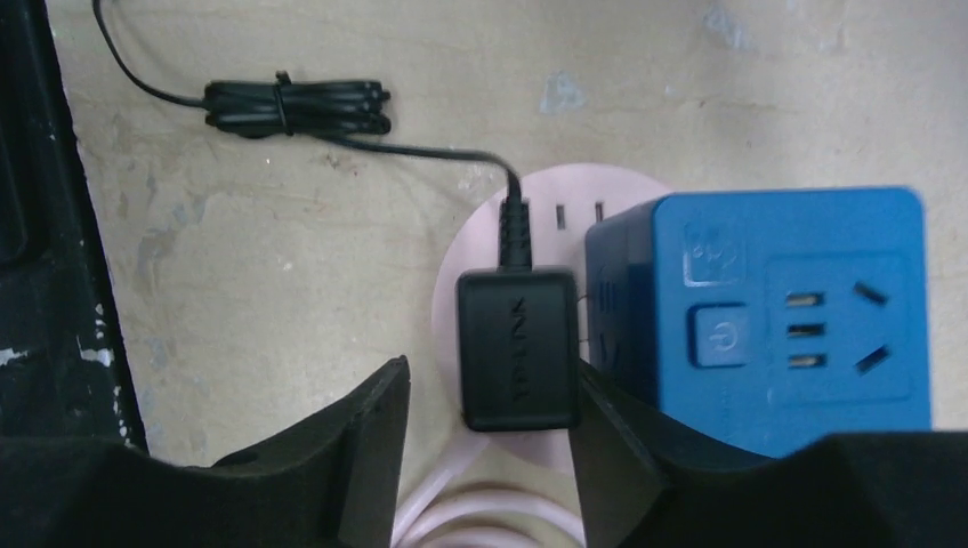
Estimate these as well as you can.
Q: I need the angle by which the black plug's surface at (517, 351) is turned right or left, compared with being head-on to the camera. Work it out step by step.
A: Normal (right, down, forward): [-0.07, -0.13, -0.99]
Result: 0°.
